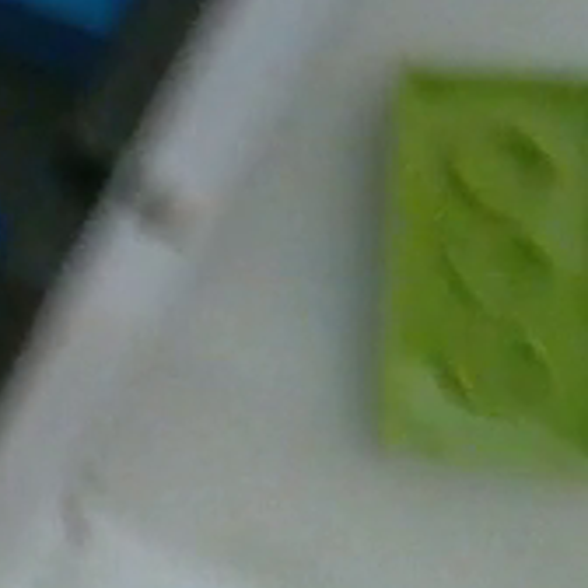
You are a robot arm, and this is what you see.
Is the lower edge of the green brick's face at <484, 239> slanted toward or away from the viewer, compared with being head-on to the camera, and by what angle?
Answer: 10 degrees toward.
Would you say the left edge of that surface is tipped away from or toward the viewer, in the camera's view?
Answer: Toward.
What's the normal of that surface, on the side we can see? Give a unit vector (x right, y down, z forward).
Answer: [0.17, -0.13, -0.98]
